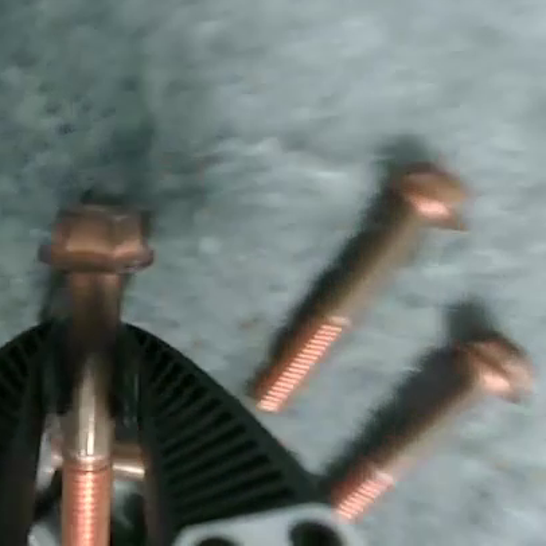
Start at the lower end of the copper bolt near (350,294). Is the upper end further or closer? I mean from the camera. Further.
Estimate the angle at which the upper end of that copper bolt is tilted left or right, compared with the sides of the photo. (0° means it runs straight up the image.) Right by 39 degrees.
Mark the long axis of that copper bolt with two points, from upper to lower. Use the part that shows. (449,174) and (258,407)
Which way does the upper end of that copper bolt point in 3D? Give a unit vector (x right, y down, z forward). (0.62, -0.78, 0.09)
